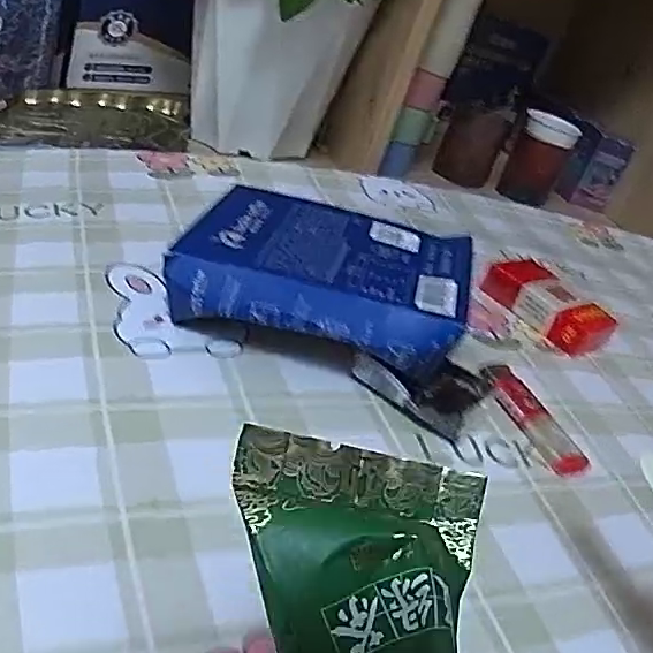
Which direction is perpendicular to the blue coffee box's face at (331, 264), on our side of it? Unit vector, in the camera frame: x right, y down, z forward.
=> x=0.21, y=-0.84, z=-0.50
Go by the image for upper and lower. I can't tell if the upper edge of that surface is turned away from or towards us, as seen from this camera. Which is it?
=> away
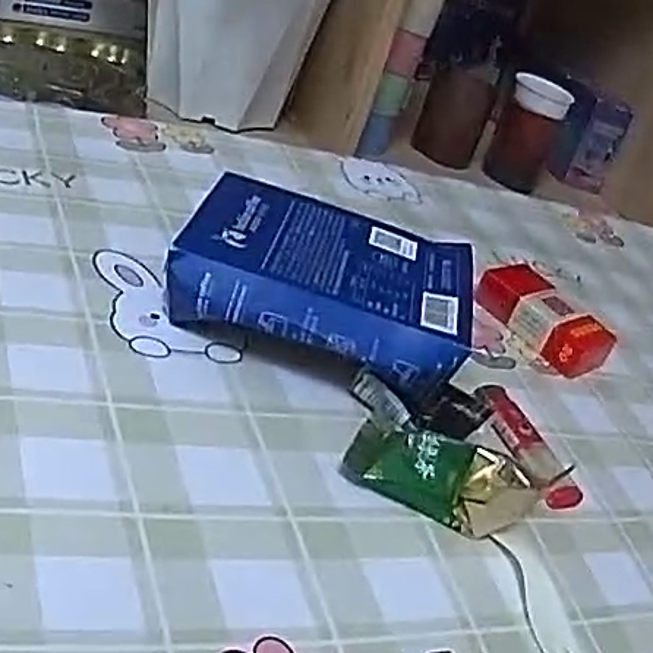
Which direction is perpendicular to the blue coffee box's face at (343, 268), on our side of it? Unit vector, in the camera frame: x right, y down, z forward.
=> x=0.29, y=-0.82, z=-0.50
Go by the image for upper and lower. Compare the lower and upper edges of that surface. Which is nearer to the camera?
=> lower
